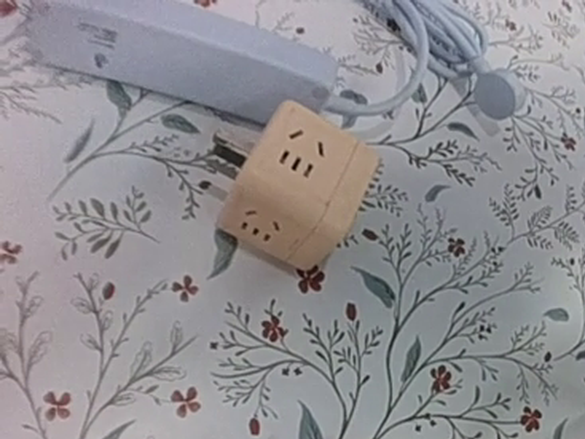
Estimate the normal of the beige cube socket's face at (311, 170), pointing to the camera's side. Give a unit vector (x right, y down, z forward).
x=0.31, y=-0.40, z=-0.86
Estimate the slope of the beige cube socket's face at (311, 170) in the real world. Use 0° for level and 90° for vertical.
1°
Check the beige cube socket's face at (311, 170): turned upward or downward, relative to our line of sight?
Up
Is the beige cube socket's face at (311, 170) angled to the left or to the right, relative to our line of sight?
Right
